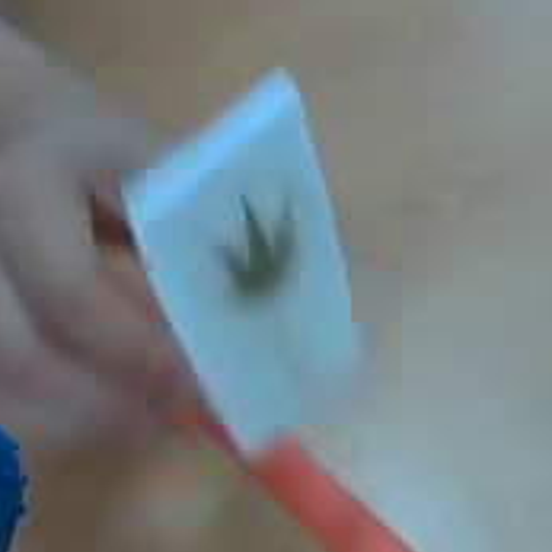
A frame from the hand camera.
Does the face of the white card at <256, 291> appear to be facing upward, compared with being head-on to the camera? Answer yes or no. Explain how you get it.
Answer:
Normal (right, down, forward): x=0.80, y=0.19, z=-0.57
Result: No.
